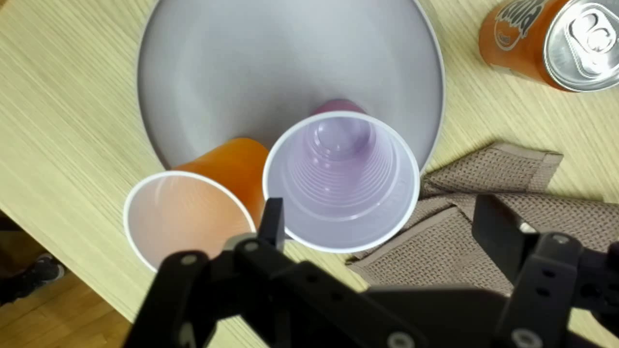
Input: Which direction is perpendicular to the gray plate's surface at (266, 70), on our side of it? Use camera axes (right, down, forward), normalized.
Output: (-0.11, 0.36, -0.93)
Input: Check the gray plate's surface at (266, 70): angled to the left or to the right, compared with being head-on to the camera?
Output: left
